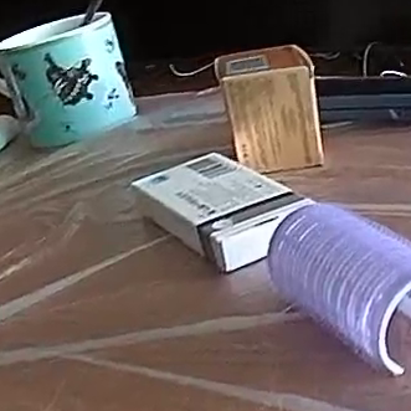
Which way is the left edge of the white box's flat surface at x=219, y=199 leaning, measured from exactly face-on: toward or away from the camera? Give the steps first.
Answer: Normal (right, down, forward): (-0.19, -0.90, -0.40)
Result: away
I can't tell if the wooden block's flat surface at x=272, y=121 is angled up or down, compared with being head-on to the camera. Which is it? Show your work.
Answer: Normal (right, down, forward): (-0.02, 0.41, -0.91)
Result: down
